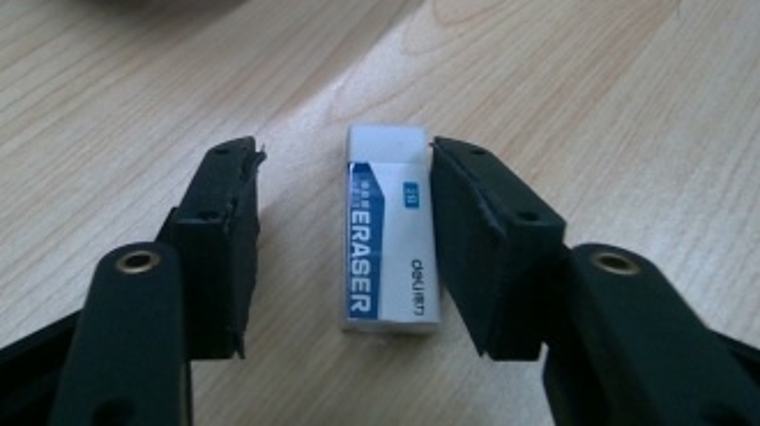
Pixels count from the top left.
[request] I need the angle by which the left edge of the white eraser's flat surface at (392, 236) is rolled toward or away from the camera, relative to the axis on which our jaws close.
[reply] 1° toward
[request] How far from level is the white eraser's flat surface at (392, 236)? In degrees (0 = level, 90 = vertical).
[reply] 1°
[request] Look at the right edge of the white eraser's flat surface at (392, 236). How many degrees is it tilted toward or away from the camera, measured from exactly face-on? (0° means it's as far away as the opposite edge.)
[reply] 12° away
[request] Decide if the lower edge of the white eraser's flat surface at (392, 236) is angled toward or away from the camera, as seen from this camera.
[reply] toward
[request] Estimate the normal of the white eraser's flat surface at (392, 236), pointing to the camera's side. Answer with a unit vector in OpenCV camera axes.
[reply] [0.17, -0.40, -0.90]
